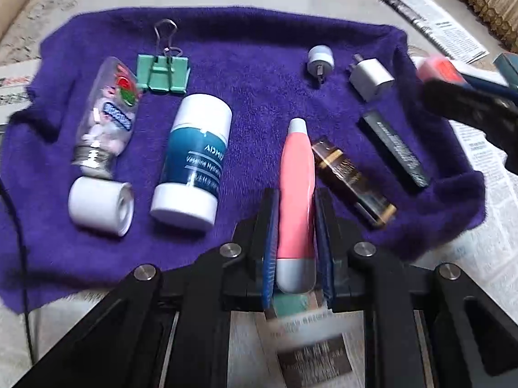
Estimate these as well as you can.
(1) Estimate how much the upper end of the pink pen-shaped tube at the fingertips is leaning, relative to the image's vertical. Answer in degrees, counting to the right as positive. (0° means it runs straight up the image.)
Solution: 2
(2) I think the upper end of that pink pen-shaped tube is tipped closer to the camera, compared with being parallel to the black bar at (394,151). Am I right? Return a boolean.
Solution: false
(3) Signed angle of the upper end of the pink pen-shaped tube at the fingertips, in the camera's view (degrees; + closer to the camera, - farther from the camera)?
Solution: -22
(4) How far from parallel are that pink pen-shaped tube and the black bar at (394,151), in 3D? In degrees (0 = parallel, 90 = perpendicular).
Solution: 35°
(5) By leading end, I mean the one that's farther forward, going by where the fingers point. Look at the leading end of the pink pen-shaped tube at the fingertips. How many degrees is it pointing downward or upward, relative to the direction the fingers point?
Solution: 38° up
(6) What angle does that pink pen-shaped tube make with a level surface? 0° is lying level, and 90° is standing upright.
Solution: 1°
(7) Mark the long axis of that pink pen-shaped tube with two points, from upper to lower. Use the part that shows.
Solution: (298,118) and (293,293)
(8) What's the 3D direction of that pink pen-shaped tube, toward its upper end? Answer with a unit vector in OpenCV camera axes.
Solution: (0.09, -0.92, 0.37)
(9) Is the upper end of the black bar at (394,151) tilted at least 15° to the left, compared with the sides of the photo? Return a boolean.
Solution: true
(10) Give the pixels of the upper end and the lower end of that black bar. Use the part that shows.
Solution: (365,113) and (422,190)
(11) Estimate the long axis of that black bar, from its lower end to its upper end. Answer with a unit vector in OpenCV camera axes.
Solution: (-0.49, -0.84, 0.23)
